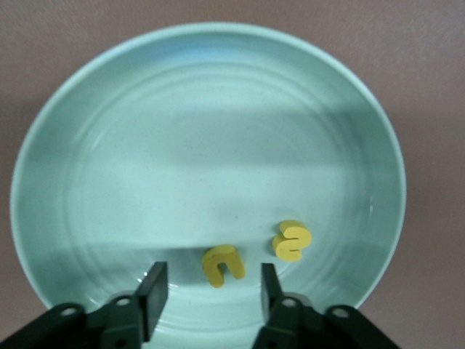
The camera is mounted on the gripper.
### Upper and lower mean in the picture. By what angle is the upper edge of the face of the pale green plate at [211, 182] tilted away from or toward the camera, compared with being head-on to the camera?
Toward by 21°.

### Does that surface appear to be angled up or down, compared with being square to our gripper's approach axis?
Down.

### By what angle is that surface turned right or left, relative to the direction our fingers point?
Right by 5°.

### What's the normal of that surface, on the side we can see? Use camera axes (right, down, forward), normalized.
[0.09, 0.34, -0.94]

